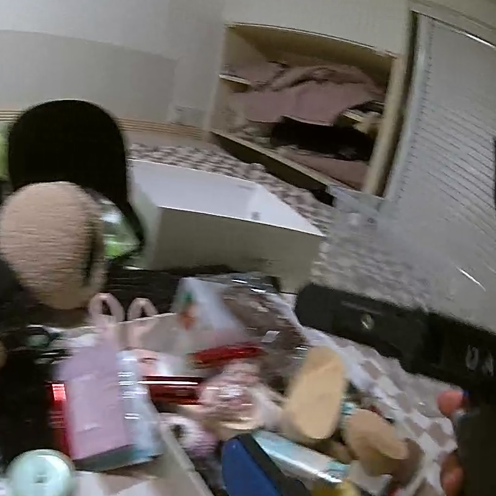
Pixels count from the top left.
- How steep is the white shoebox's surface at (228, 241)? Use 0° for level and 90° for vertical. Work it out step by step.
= Normal (right, down, forward): (0.45, 0.45, -0.77)
Up: (0.31, -0.90, -0.31)
Result: 89 degrees
